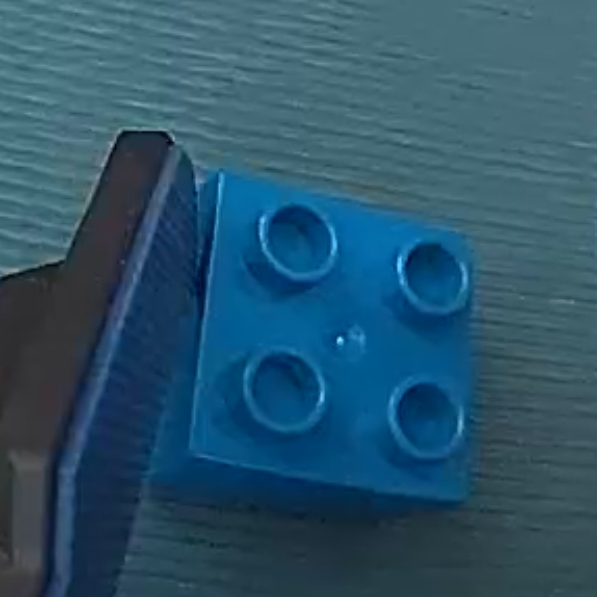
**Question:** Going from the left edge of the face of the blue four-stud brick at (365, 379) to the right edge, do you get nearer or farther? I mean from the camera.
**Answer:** farther

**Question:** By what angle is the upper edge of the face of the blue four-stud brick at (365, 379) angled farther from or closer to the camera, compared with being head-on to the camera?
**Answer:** 5° farther

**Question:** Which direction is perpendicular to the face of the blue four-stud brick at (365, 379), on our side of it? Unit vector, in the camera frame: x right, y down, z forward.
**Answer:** x=0.32, y=-0.13, z=-0.94

